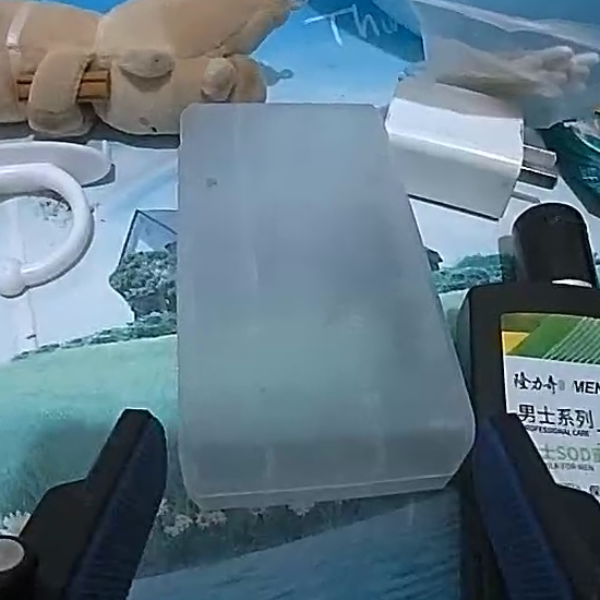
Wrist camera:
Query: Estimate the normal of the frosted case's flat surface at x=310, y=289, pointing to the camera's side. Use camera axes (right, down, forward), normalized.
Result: [0.08, -0.58, -0.81]
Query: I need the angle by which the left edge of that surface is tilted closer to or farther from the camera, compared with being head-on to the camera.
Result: Closer by 7°.
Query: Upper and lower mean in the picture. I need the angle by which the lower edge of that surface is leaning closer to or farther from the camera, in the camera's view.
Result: Closer by 37°.
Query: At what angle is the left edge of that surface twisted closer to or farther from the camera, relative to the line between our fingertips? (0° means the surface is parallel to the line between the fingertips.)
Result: Closer by 5°.
